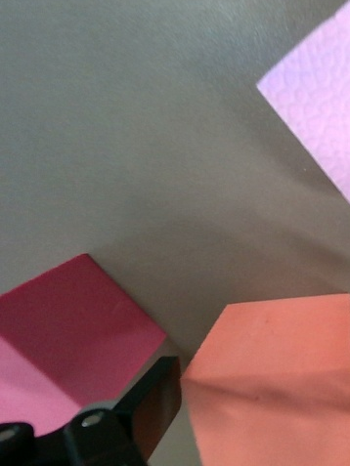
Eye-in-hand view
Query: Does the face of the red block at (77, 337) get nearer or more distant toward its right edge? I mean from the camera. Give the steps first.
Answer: Normal (right, down, forward): x=0.61, y=-0.60, z=-0.52
Result: more distant
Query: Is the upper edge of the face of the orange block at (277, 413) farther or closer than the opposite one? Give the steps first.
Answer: Normal (right, down, forward): x=-0.41, y=0.24, z=-0.88
Result: closer
